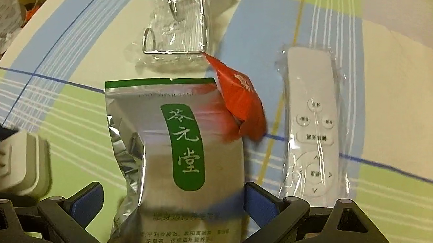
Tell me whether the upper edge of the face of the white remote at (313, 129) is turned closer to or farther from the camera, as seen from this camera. farther from the camera
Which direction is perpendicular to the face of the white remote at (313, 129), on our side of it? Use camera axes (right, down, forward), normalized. x=-0.09, y=-0.39, z=-0.92
